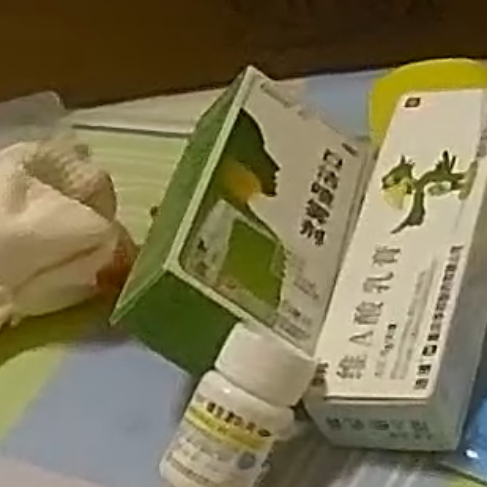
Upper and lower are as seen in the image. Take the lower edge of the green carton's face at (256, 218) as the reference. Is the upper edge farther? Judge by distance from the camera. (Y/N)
Y
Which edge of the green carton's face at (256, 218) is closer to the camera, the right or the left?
left
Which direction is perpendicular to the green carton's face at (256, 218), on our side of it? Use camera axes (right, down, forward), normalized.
[0.56, -0.56, -0.61]
